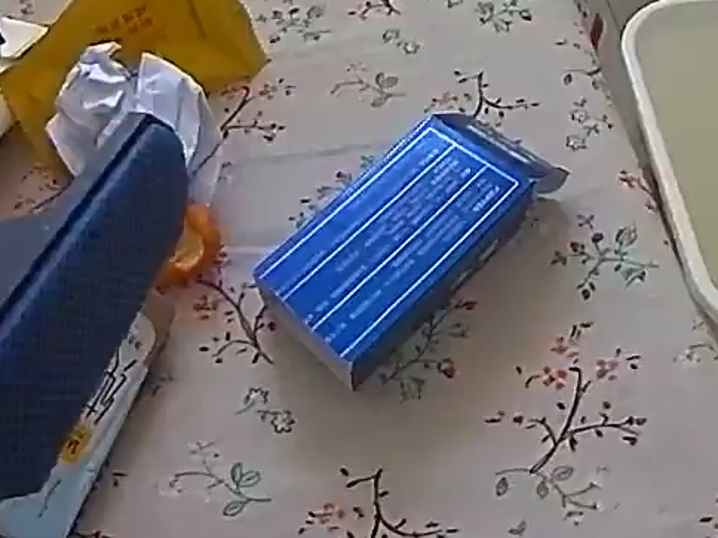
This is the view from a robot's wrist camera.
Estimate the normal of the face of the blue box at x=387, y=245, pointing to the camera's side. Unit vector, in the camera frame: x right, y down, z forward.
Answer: (-0.08, -0.53, -0.84)
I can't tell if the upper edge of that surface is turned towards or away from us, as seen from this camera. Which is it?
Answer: Away from us
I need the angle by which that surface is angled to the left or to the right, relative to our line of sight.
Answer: 4° to the left
